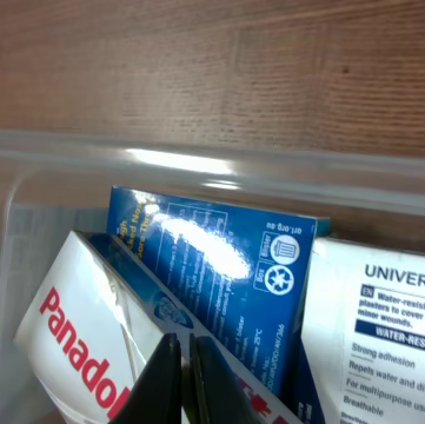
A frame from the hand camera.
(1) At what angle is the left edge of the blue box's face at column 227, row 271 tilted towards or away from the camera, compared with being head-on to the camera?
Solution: 22 degrees away
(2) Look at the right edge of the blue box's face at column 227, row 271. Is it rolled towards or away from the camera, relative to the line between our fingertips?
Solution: towards
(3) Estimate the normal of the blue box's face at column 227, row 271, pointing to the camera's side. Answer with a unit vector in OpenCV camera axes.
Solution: (-0.41, -0.06, -0.91)
